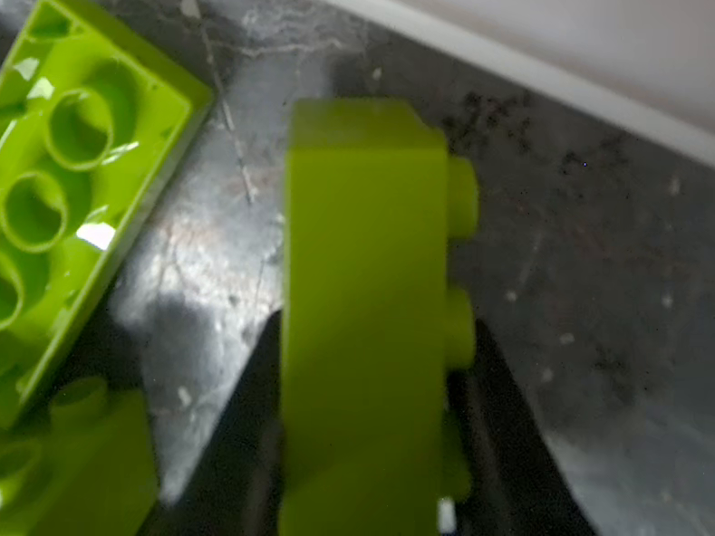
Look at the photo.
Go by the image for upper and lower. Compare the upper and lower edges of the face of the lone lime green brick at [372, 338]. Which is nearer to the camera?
upper
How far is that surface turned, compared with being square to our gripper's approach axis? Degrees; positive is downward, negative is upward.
-26
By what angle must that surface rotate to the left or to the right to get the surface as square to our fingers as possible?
turn it left by 8°
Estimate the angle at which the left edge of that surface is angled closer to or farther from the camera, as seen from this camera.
closer by 8°
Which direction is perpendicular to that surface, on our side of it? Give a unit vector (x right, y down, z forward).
[0.10, 0.40, -0.91]
